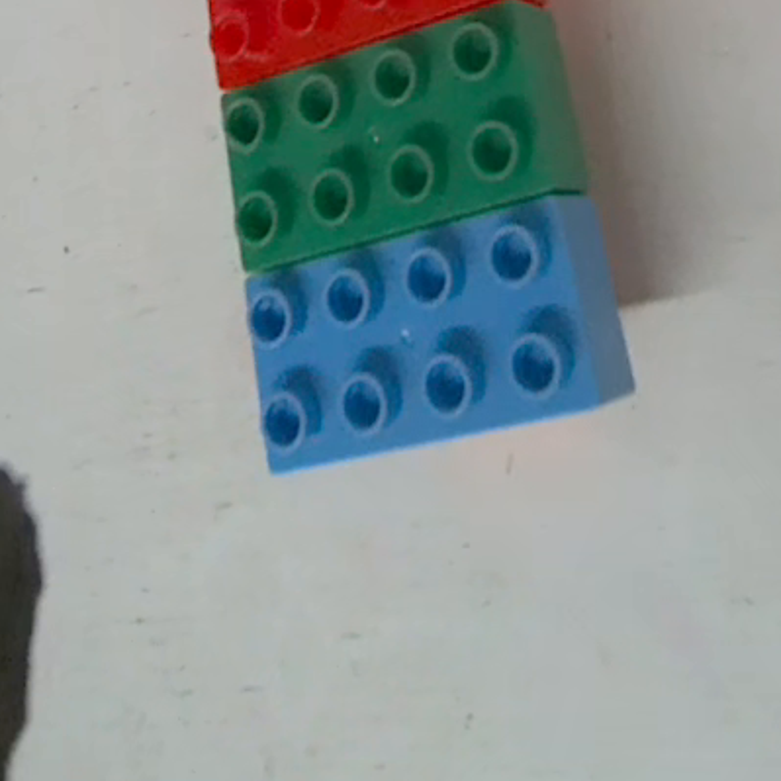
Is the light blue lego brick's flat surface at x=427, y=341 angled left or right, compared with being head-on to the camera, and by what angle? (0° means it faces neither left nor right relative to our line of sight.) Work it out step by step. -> Normal (right, down, forward): [-0.46, 0.10, -0.88]
Result: left by 26 degrees
